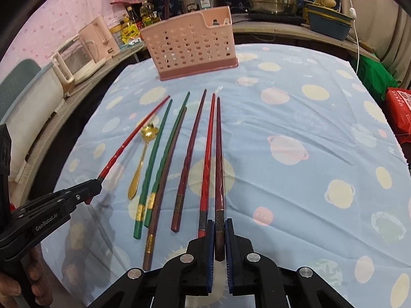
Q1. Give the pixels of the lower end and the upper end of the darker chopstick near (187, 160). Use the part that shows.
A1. (174, 232) and (205, 89)

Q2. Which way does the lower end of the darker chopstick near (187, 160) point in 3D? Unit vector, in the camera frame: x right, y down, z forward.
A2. (-0.13, 0.80, -0.59)

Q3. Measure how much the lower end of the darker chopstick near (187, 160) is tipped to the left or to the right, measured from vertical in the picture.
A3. 12° to the left

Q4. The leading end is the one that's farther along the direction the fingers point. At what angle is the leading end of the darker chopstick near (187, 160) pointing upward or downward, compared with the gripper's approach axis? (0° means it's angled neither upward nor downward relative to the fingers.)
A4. 48° upward

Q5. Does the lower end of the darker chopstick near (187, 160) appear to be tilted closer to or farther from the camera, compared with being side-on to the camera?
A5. closer to the camera

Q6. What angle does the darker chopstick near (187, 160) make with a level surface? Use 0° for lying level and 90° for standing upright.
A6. 1°

